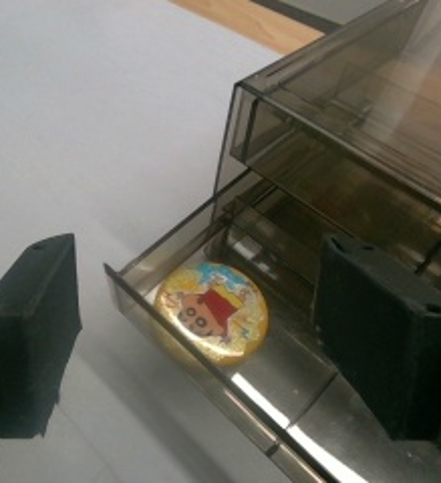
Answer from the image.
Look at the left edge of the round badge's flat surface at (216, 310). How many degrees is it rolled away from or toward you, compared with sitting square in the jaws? toward by 2 degrees
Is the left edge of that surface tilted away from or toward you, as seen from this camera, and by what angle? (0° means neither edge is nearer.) toward by 10 degrees
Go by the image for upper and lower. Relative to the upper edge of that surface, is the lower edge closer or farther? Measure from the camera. closer
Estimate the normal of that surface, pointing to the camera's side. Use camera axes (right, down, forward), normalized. x=0.16, y=-0.57, z=-0.81
